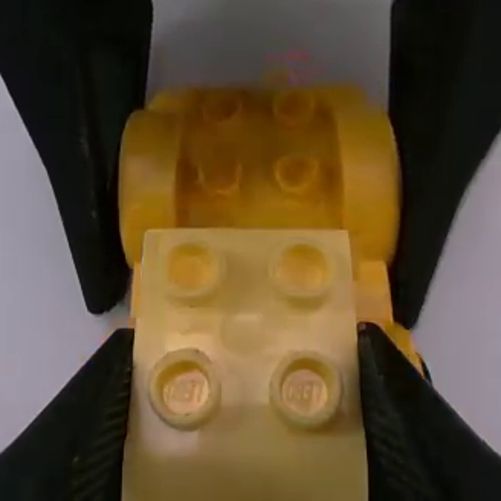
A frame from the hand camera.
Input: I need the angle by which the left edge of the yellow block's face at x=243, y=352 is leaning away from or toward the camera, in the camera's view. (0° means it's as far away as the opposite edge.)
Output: 1° away.
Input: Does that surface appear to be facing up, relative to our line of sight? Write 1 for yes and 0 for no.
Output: 1
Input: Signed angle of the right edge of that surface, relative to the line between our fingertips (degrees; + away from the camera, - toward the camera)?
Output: -1
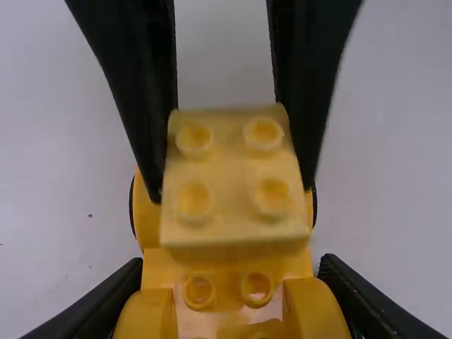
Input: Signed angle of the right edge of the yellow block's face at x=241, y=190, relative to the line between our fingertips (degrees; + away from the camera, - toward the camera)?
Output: -1
